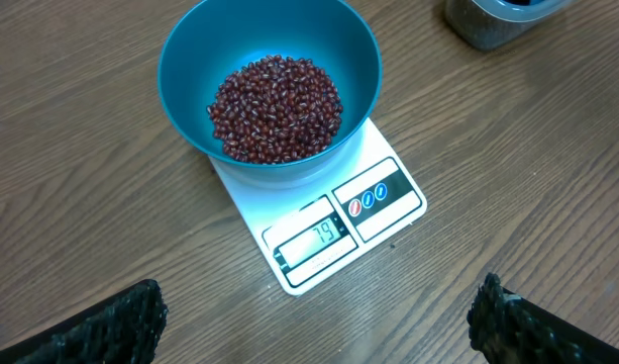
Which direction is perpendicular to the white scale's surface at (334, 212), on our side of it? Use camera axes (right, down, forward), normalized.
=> (0.02, -0.25, -0.97)
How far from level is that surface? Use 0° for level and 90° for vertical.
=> 5°
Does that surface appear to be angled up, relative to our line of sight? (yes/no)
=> yes
